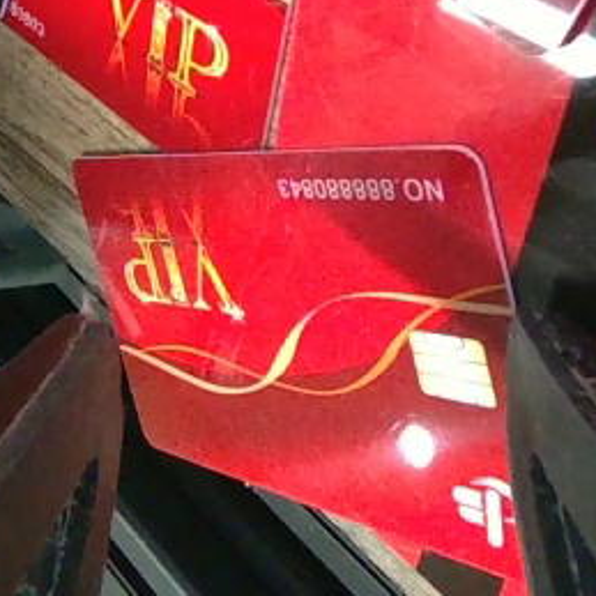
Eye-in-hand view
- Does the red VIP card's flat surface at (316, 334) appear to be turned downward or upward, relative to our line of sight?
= Downward
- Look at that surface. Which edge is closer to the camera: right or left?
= The right edge
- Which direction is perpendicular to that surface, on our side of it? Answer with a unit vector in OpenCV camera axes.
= [-0.68, 0.40, -0.61]
